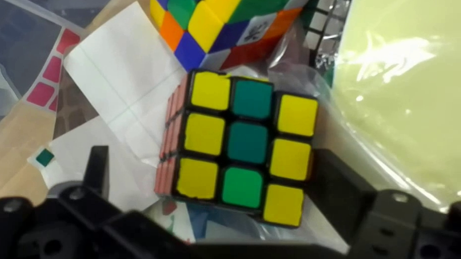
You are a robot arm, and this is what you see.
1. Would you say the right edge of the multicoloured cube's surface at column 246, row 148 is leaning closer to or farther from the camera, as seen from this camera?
Farther.
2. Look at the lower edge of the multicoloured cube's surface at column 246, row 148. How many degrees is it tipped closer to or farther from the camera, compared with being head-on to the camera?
2 deg closer.
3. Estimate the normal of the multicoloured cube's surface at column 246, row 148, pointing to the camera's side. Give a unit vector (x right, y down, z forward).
x=0.21, y=-0.08, z=-0.97
